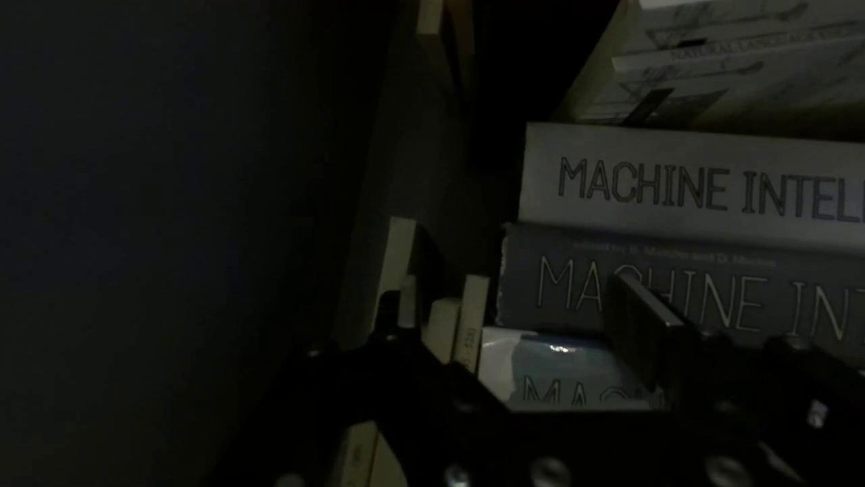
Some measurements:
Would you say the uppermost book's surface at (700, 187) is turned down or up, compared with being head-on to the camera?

up

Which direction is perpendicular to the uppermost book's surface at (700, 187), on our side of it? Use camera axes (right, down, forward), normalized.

[-0.08, -0.15, -0.99]

